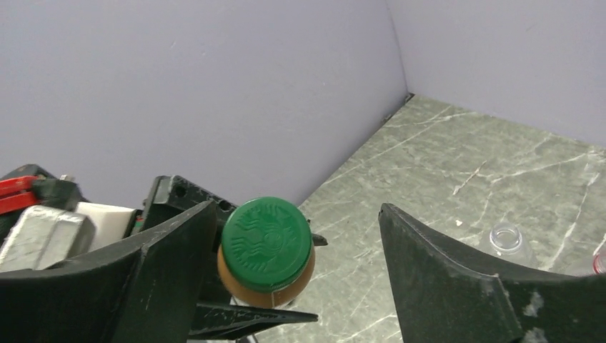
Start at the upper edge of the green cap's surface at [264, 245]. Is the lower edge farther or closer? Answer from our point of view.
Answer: Closer.
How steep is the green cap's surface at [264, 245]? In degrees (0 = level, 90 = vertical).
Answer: 36 deg.
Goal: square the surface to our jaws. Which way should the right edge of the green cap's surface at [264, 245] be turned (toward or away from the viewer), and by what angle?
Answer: Turn it toward the viewer by 6 deg.
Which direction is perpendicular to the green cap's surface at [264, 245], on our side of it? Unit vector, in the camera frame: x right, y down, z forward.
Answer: (0.08, -0.38, -0.92)
